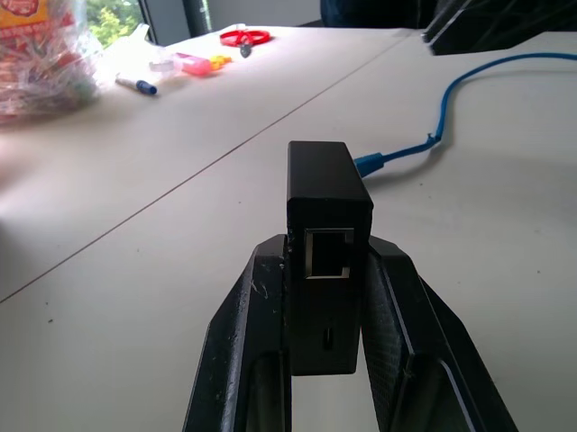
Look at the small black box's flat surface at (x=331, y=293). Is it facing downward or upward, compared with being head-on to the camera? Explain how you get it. Normal (right, down, forward): (0.01, 0.31, -0.95)
Result: Down
